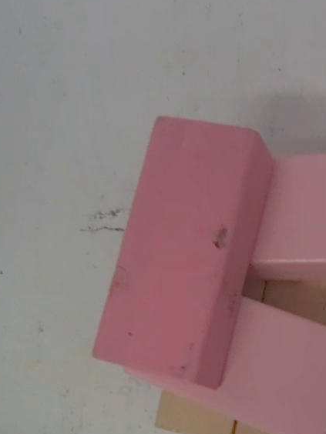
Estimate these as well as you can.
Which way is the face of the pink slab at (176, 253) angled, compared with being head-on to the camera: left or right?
Left

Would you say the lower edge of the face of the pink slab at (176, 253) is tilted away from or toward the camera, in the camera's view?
Toward

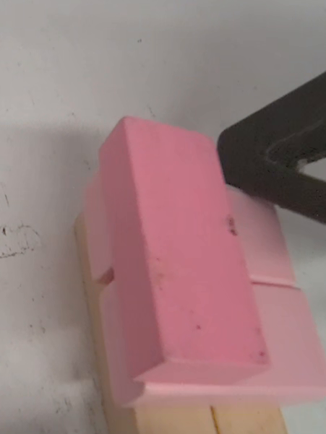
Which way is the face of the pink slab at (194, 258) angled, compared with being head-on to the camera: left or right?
Right

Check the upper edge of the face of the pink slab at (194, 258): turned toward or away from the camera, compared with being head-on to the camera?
Away

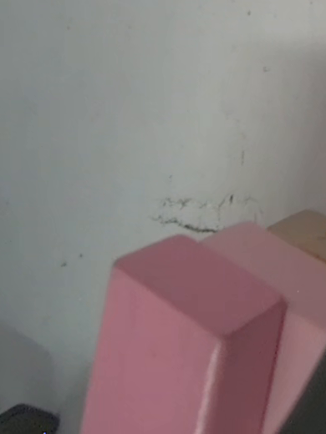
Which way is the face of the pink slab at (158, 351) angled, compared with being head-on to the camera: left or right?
Left

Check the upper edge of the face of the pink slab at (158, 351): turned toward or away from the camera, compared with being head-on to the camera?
Toward

